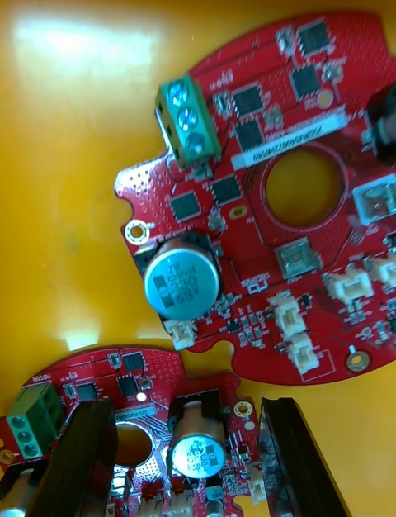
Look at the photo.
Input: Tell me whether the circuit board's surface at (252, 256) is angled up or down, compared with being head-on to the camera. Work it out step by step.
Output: Normal (right, down, forward): (0.00, 0.23, -0.97)
Result: Down.
